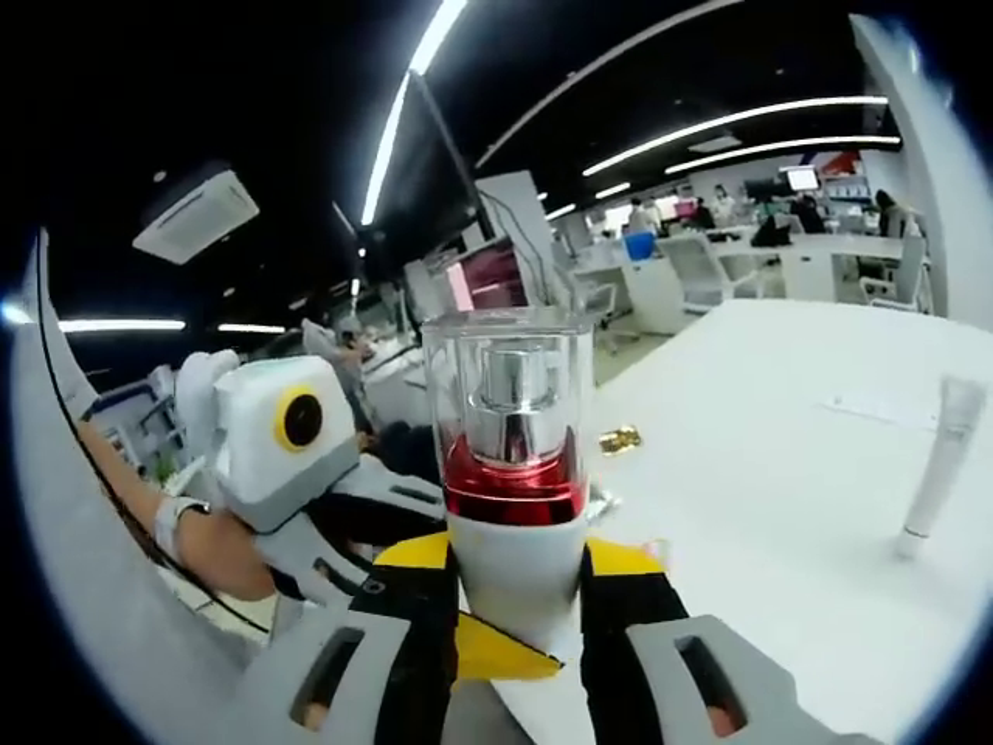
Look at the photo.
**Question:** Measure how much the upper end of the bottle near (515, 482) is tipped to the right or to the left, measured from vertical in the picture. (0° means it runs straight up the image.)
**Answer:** To the left by 4 deg

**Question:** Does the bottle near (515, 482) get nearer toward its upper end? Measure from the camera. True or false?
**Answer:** True

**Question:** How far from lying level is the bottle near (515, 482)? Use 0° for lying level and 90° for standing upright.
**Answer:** 72 deg

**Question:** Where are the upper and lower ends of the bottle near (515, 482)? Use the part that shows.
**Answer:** (504, 309) and (528, 653)

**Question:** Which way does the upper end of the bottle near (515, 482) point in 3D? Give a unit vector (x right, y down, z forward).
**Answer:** [-0.07, -0.98, -0.16]

